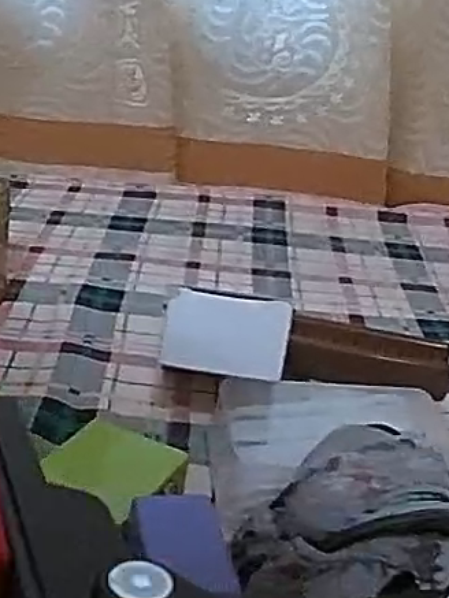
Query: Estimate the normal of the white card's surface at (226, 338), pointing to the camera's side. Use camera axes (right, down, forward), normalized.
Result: x=0.08, y=0.05, z=-1.00
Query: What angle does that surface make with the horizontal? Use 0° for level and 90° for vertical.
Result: 69 deg
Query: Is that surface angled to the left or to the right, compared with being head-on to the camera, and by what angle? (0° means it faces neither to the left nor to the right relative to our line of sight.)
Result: 5 deg to the right
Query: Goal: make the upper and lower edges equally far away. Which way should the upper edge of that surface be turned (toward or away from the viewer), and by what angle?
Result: Turn it 6 deg away from the viewer
